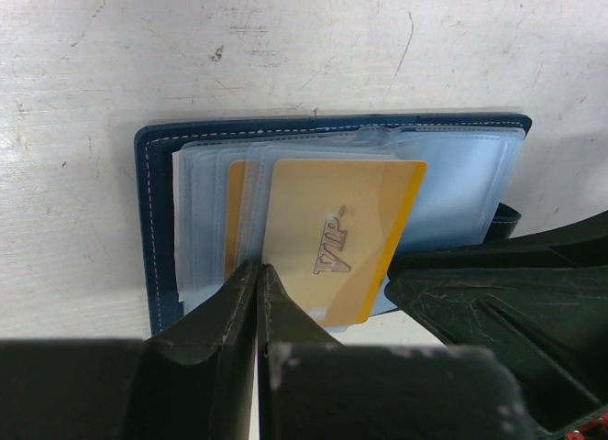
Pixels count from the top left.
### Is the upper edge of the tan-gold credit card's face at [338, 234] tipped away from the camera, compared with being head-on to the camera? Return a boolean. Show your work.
Normal (right, down, forward): x=0.34, y=0.52, z=-0.79
Result: false

